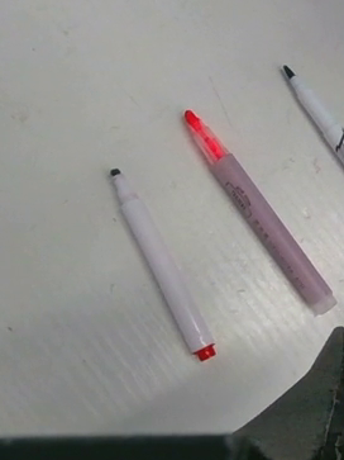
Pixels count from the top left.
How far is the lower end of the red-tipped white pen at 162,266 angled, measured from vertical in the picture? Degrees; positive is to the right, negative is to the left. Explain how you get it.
Ends: lower 208,358; upper 113,169
Result: 27

